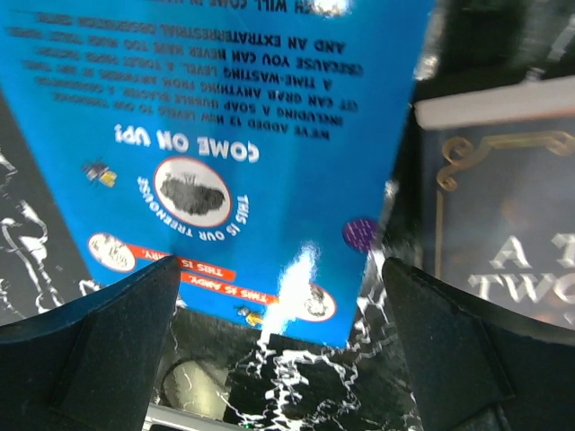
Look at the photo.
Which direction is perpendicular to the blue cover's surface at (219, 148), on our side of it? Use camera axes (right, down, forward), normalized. x=-0.25, y=0.59, z=-0.77
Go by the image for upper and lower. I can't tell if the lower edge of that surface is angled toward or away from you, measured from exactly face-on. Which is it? Away
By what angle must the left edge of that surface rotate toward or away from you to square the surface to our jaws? Turn it 14 degrees toward me
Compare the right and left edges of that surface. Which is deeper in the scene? Left
